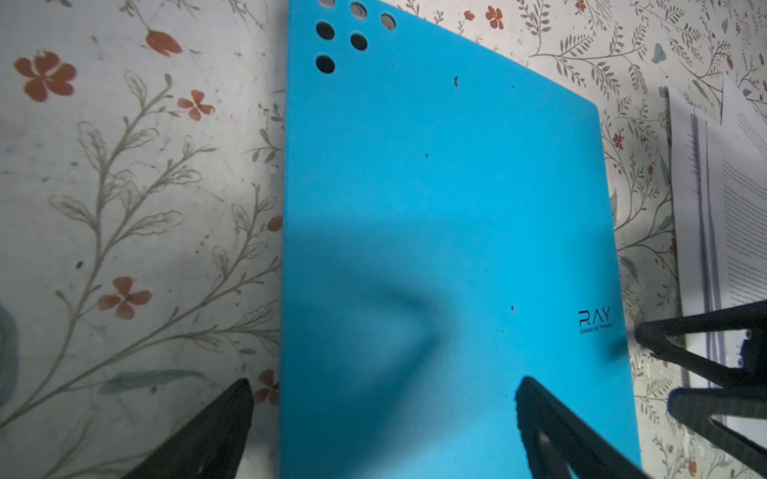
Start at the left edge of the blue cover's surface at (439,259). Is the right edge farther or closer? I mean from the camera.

Farther

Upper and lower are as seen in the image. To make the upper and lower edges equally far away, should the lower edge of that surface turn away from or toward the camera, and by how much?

Turn it away from the camera by 3°

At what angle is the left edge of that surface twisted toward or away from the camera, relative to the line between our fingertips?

Toward the camera by 22°

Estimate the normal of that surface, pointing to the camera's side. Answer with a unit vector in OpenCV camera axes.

x=0.39, y=-0.11, z=-0.92

